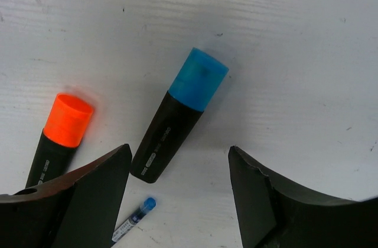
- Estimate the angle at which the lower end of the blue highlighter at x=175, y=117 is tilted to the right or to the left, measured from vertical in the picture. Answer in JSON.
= {"direction": "left", "degrees": 31}
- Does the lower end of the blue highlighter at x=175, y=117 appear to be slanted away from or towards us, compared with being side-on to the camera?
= Away
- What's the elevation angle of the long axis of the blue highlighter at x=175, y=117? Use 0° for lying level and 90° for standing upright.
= 2 degrees
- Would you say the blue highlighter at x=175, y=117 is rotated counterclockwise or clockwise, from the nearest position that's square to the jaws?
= CW
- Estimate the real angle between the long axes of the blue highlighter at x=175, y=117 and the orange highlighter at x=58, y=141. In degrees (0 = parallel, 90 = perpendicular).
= 2 degrees
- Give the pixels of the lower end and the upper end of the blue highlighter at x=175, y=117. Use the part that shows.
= x=139, y=178 and x=212, y=57
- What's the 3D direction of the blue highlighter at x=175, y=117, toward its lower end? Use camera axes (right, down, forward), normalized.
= x=-0.50, y=0.77, z=0.40
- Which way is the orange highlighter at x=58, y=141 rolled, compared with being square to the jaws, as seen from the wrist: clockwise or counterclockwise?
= CW
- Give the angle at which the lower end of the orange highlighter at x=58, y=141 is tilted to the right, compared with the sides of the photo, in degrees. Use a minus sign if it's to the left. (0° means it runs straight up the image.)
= -23
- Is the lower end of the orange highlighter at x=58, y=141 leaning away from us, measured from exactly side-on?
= Yes
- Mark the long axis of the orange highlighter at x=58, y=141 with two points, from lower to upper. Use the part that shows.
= x=38, y=190 and x=77, y=97
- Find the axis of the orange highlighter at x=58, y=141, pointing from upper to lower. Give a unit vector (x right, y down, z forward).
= x=-0.53, y=0.76, z=0.38
